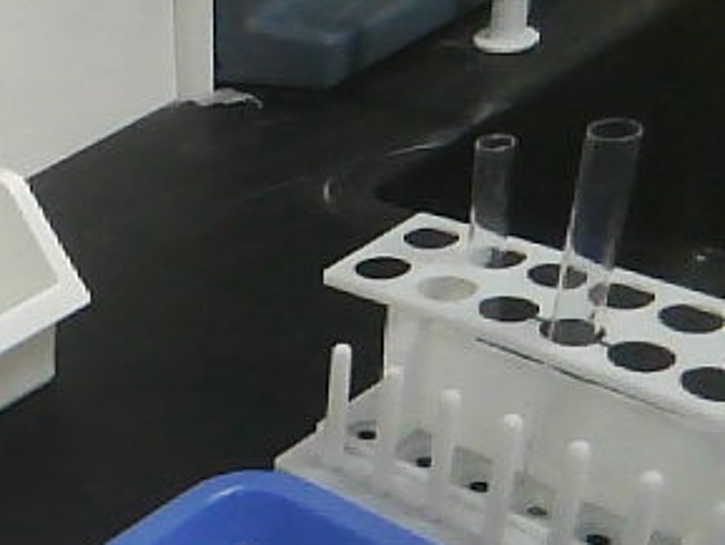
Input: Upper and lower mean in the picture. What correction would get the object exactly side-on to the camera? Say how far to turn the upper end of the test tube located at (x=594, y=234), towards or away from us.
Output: Turn it away from us by 39°.
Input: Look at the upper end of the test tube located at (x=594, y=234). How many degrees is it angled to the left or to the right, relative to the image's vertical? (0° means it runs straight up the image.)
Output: Right by 12°.
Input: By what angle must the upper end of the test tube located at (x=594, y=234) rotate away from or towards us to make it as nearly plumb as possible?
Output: Turn it away from us by 11°.
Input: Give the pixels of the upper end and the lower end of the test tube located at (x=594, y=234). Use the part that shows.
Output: (x=617, y=118) and (x=571, y=344)
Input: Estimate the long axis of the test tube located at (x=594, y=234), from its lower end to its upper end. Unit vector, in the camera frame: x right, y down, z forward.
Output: [0.00, -0.76, -0.64]
